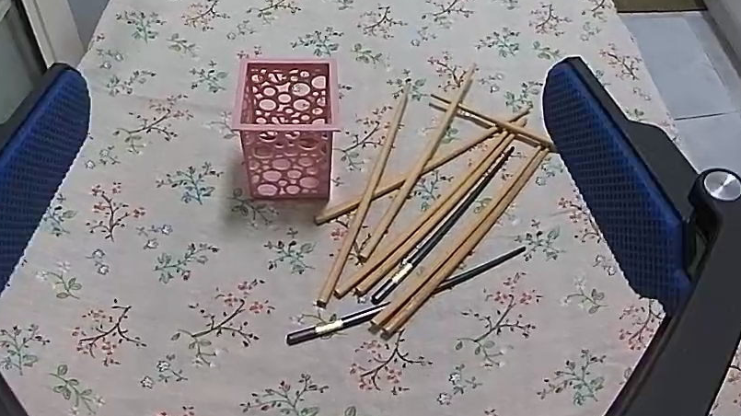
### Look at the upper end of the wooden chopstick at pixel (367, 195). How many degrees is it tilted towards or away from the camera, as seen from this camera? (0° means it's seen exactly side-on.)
Away by 34°.

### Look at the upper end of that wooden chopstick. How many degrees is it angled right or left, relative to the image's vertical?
Right by 21°.

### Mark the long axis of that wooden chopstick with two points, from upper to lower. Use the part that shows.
(409, 82) and (321, 306)

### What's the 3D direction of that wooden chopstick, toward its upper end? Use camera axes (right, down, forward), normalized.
[0.29, -0.80, 0.52]

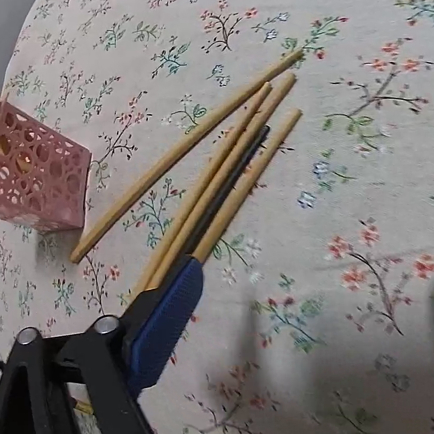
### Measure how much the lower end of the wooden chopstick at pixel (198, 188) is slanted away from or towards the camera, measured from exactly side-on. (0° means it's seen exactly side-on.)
Away by 6°.

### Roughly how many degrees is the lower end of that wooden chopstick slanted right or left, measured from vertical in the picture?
Left by 33°.

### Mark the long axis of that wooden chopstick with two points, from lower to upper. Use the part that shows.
(135, 298) and (271, 84)

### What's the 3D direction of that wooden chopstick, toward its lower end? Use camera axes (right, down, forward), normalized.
[-0.54, 0.83, 0.13]

